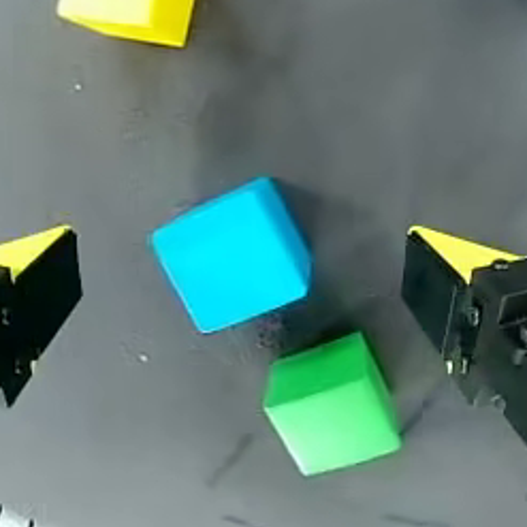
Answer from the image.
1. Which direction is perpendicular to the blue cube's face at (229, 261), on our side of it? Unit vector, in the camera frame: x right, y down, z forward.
(-0.17, 0.30, -0.94)
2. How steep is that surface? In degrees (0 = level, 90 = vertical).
0°
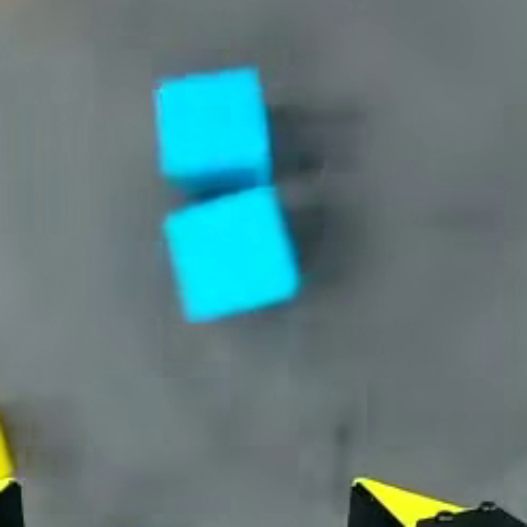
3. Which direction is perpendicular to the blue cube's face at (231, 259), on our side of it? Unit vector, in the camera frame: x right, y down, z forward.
(-0.06, -0.13, -0.99)
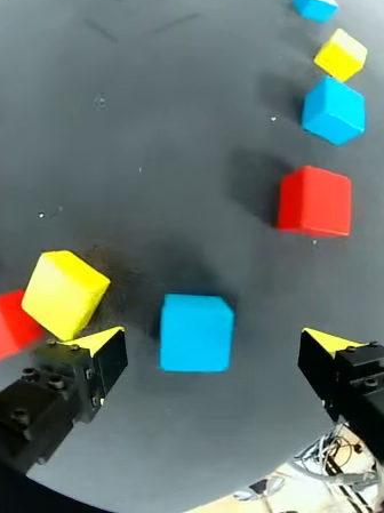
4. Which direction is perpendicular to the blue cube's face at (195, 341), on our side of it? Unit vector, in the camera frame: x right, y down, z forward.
(0.07, 0.03, -1.00)
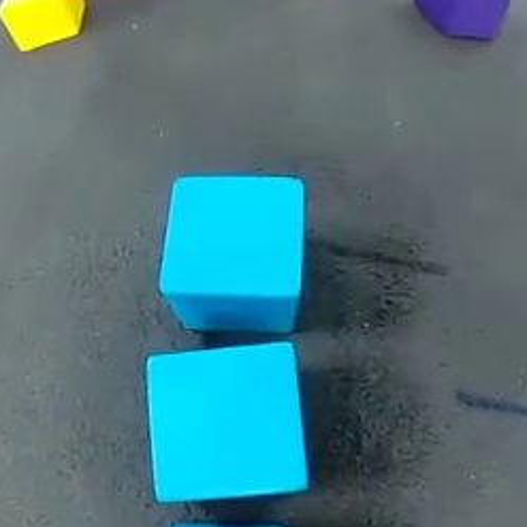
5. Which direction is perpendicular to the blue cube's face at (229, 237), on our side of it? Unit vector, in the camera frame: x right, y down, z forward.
(-0.03, -0.37, -0.93)
